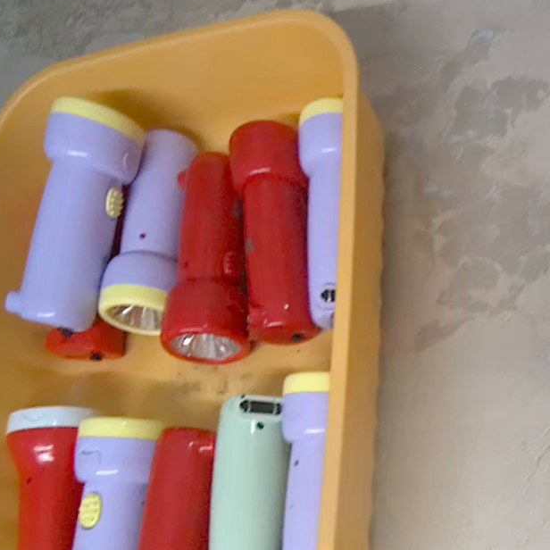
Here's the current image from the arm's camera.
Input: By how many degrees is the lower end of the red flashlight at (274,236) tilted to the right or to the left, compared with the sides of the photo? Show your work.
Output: Ends: lower (280,344); upper (267,120)
Result: 3° right
